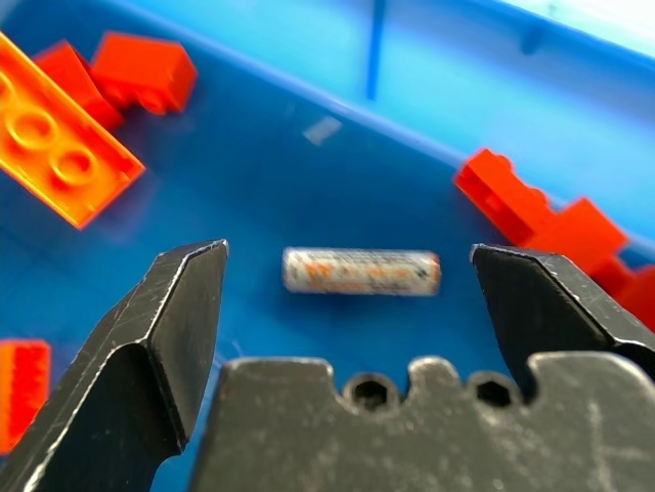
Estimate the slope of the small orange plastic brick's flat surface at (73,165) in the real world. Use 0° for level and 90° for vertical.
39 deg

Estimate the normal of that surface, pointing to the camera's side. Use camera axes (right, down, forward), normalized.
[0.57, -0.01, -0.82]

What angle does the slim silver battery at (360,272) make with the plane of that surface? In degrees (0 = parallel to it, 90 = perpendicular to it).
38 deg

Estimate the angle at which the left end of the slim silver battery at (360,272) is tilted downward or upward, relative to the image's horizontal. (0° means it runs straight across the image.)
Up by 2 deg

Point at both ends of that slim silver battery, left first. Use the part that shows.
(282,270) and (440,274)

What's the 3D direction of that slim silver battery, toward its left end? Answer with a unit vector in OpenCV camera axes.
[-1.00, -0.02, 0.05]

